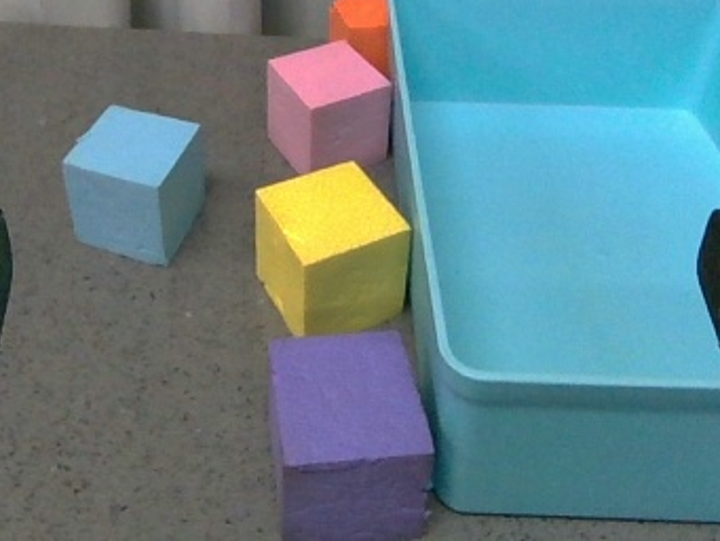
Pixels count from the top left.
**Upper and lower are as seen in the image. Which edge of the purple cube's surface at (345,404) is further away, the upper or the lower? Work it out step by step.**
Normal (right, down, forward): (0.08, -0.70, -0.71)
Result: Upper.

